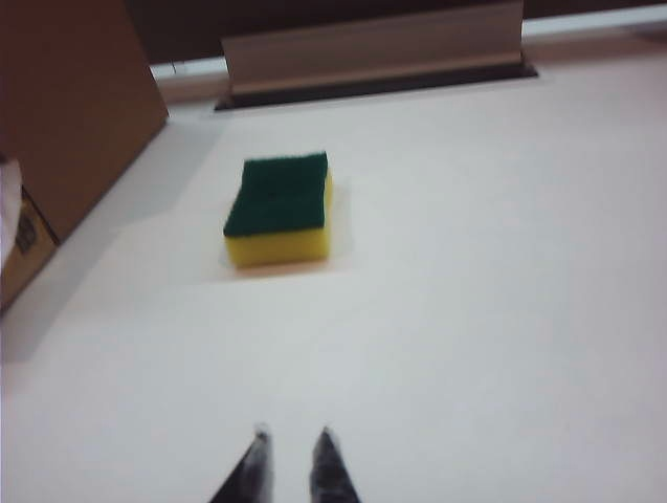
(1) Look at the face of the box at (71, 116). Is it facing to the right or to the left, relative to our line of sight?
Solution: right
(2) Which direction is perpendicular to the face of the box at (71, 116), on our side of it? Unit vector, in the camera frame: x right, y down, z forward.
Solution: (0.98, -0.06, -0.19)
